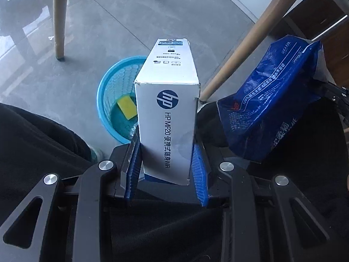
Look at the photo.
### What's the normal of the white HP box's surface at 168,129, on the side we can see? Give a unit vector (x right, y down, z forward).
x=-0.05, y=0.60, z=-0.80

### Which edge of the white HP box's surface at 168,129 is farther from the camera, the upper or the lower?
the lower edge

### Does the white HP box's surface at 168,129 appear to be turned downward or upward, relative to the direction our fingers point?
downward

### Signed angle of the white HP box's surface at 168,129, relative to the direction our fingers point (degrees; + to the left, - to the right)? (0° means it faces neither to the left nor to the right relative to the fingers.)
6

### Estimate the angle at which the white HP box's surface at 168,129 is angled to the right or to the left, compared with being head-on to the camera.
to the left by 6 degrees

